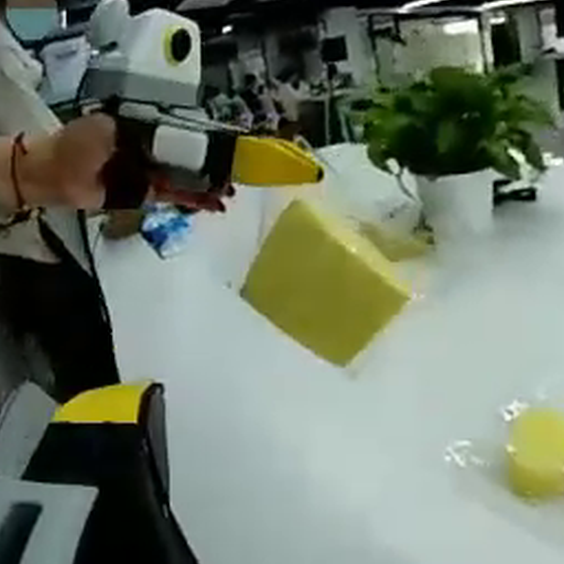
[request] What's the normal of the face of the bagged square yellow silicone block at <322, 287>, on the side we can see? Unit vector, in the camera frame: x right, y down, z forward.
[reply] x=-0.40, y=0.14, z=-0.90
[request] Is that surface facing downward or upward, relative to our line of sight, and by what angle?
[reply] 9 degrees downward
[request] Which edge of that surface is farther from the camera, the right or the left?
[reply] the left edge
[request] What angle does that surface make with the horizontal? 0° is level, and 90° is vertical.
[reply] 71 degrees
